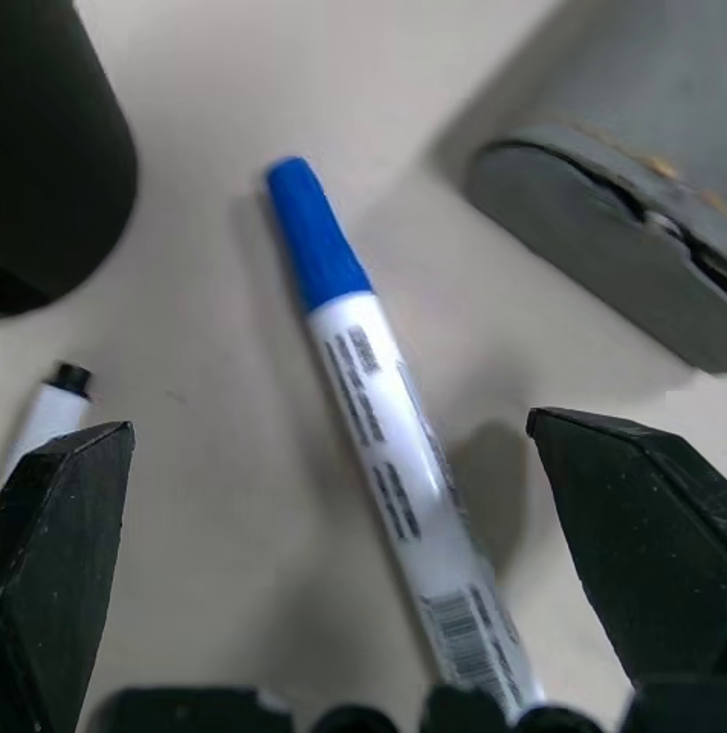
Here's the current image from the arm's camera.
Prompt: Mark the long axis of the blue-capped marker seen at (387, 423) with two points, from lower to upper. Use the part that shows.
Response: (505, 723) and (282, 160)

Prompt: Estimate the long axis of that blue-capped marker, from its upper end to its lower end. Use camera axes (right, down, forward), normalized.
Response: (0.36, 0.91, -0.20)

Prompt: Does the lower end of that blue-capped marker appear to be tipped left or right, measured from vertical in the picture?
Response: Right

